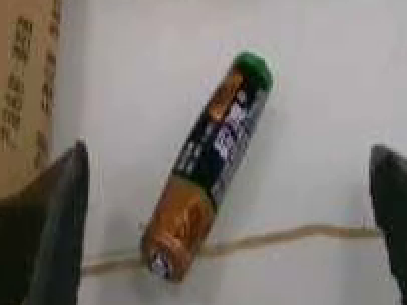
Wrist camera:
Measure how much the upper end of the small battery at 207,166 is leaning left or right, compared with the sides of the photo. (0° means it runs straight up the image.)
right by 25 deg

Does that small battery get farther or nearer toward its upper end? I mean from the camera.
farther

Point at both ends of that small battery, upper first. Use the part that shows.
258,56 and 157,275

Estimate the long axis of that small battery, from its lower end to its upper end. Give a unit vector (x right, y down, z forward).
(0.45, -0.71, 0.54)

